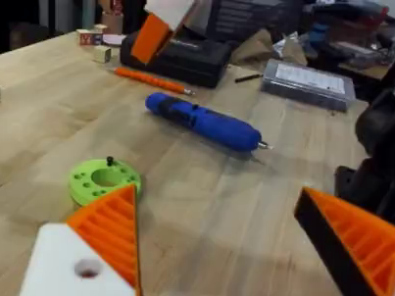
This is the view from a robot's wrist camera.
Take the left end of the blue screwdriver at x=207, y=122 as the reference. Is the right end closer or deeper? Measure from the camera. closer
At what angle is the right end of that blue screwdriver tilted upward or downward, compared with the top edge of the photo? 23 degrees downward
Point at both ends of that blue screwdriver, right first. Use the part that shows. x=271, y=149 and x=147, y=97
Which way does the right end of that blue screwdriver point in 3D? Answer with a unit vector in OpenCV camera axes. x=0.85, y=0.40, z=-0.34
